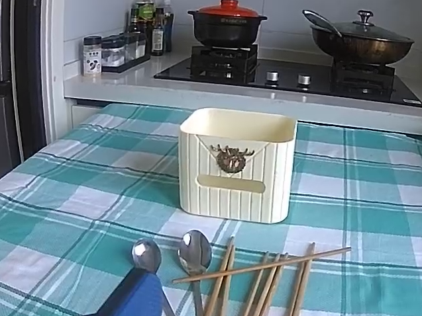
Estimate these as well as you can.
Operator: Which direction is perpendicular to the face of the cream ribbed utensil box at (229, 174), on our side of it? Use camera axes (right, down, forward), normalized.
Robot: (-0.24, 0.39, -0.89)
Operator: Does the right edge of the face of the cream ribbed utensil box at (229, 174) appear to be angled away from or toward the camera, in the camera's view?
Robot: toward
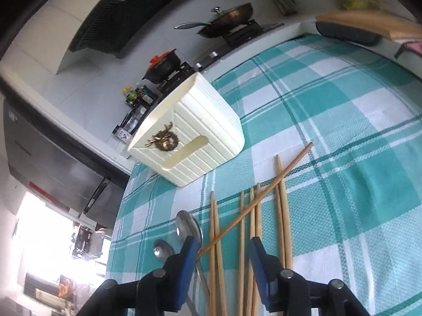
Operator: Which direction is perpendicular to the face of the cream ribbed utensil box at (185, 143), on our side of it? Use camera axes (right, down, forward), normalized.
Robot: (0.01, 0.67, -0.74)
